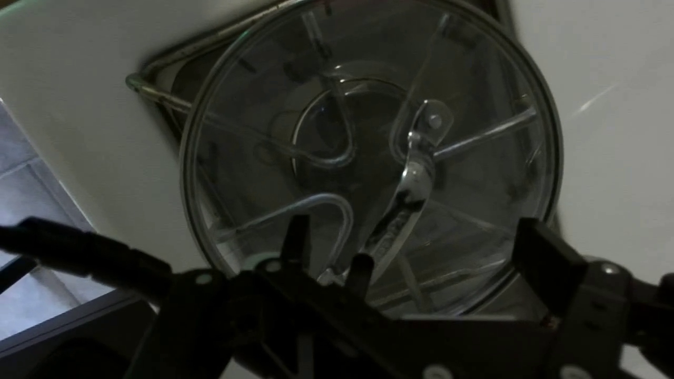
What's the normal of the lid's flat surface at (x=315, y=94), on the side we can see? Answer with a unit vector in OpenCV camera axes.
(0.04, 0.33, -0.94)
